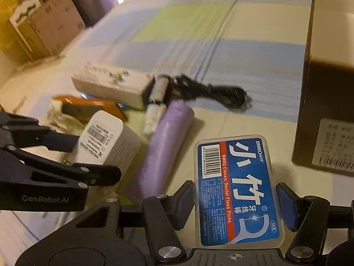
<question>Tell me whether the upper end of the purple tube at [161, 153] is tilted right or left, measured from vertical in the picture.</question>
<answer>right</answer>
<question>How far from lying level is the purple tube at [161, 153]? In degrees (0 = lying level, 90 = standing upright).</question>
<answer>12 degrees</answer>
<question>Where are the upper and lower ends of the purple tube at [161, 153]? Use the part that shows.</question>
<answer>[184, 102] and [141, 204]</answer>
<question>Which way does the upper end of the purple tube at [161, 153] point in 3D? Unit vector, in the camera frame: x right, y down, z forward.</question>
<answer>x=0.40, y=-0.89, z=0.21</answer>
